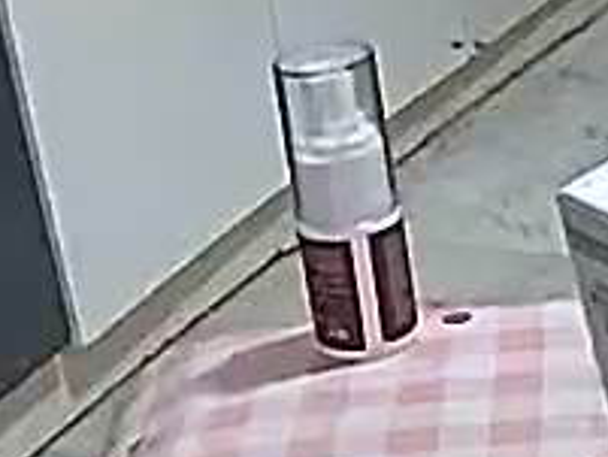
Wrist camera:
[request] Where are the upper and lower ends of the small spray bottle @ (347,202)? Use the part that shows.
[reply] (321,50) and (373,355)
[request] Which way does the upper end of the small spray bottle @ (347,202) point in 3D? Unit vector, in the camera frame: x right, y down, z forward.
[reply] x=-0.17, y=-0.96, z=-0.22
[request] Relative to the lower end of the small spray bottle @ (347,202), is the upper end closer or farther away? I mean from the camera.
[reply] closer
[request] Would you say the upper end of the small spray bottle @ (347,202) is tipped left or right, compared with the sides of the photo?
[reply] left
